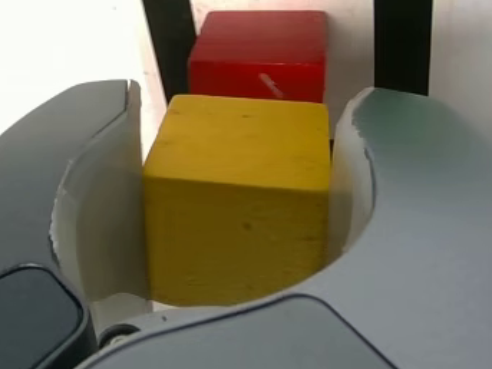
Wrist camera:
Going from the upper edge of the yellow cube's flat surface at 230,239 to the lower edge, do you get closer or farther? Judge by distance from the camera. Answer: farther
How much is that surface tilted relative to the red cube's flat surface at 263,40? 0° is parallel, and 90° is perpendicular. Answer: 79 degrees
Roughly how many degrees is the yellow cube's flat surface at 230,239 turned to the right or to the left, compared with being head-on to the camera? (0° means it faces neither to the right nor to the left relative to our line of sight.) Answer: left by 6 degrees
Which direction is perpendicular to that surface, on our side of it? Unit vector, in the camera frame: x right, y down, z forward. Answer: [-0.06, 0.48, -0.87]
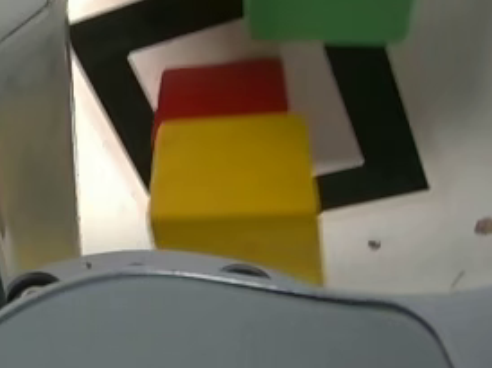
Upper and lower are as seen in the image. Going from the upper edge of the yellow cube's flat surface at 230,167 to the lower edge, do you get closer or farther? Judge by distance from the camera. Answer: closer
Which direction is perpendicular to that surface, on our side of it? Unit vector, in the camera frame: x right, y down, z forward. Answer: [-0.05, -0.74, -0.67]
